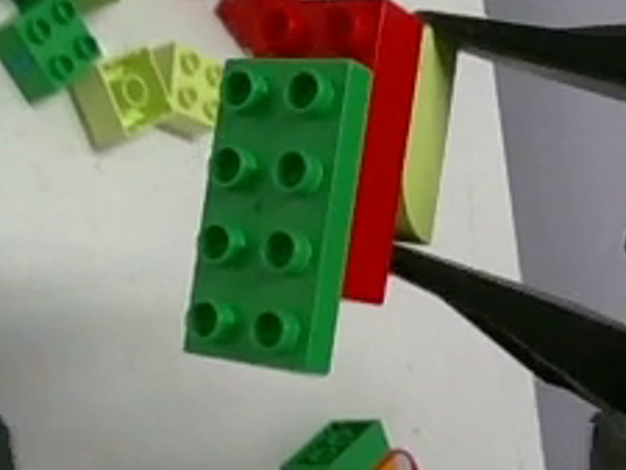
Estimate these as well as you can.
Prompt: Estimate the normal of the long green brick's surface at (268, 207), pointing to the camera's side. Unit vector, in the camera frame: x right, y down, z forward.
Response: (-0.41, -0.11, -0.91)

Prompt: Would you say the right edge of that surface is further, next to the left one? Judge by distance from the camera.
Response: nope

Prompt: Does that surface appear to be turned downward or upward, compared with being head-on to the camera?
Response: upward

